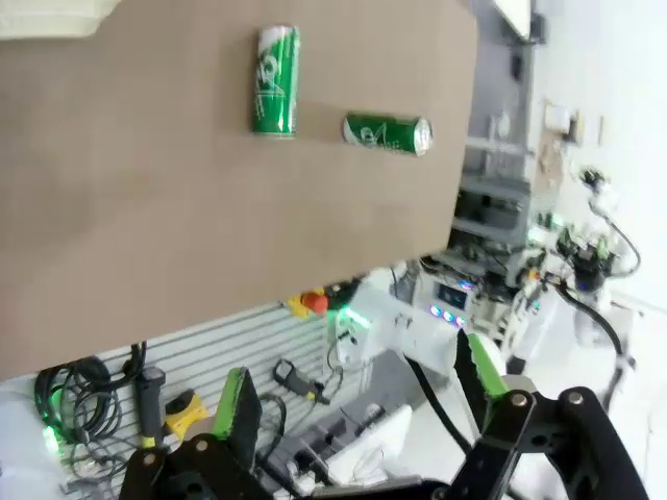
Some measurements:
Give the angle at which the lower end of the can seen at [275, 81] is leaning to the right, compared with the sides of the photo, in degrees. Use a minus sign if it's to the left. -4
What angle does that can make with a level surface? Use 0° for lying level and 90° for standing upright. 1 deg
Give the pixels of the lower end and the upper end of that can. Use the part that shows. [273, 137] and [280, 25]
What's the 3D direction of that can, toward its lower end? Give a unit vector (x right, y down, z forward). [-0.06, 0.94, 0.33]
